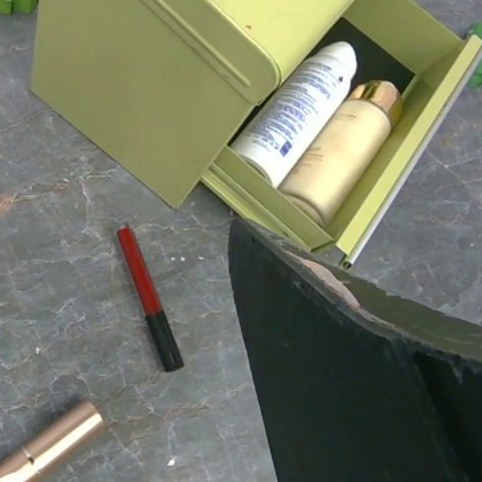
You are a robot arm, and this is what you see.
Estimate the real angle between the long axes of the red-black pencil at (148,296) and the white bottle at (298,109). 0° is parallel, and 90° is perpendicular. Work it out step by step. Ends: lower (174,370); upper (123,227)
Axis, upper to lower (right, down, forward): (0.38, 0.91, -0.19)
Other ends: upper (350,44); lower (250,169)
Other axis, lower to upper: (0.51, -0.70, 0.51)
Result: 58 degrees
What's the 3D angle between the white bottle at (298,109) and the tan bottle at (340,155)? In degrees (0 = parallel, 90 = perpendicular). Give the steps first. Ends: lower (250,169); upper (350,44)
Axis, upper to lower (right, down, forward): (-0.51, 0.70, -0.51)
Other ends: upper (383,96); lower (299,211)
Other axis, lower to upper: (0.53, -0.70, 0.47)
Result: 2 degrees
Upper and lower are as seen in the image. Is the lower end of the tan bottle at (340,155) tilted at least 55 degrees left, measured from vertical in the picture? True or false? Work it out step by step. Ends: lower (299,211); upper (383,96)
Result: False
